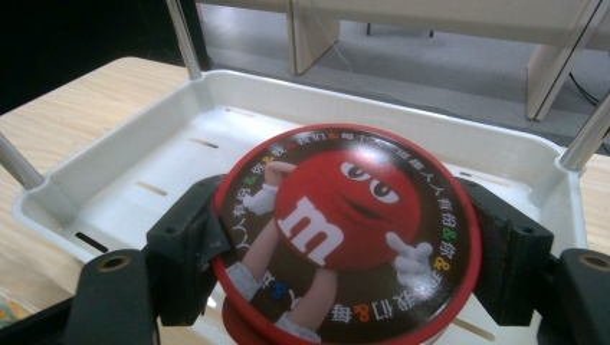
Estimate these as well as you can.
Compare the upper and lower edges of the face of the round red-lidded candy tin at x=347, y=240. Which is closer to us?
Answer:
The lower edge.
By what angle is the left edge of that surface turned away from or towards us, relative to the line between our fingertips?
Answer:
0°.
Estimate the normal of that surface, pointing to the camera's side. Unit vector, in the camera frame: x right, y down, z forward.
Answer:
(0.00, -0.62, -0.78)
